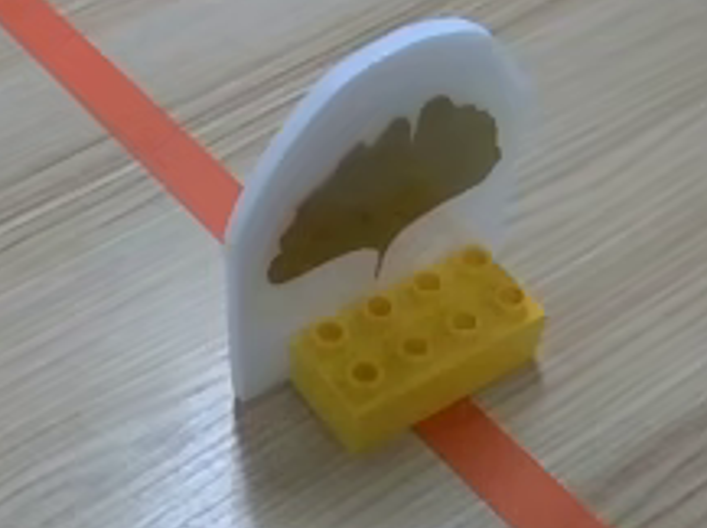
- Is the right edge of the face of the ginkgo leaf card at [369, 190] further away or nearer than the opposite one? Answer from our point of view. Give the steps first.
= Normal (right, down, forward): [0.55, 0.57, -0.61]
Result: further away
